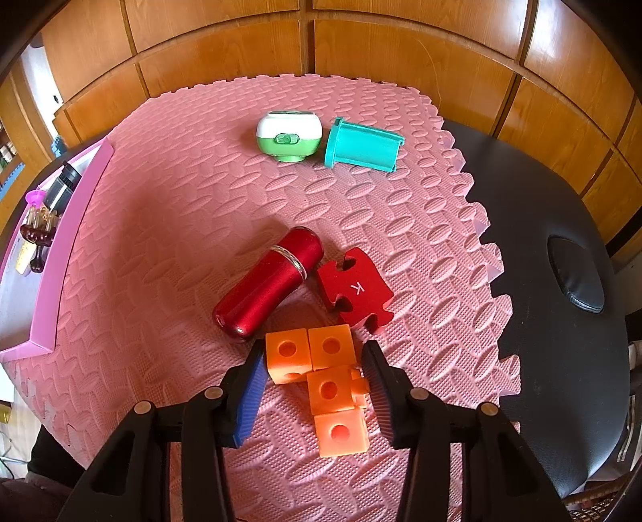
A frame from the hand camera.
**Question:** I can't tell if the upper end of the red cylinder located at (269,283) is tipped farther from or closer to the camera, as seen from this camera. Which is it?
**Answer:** Farther.

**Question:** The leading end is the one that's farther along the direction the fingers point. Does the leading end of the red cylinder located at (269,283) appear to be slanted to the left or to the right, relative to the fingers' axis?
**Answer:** Right.

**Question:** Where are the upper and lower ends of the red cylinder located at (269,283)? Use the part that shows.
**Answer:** (316,234) and (224,332)

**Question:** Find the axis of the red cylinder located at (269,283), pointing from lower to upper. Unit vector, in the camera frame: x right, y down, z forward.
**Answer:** (0.61, -0.67, 0.43)

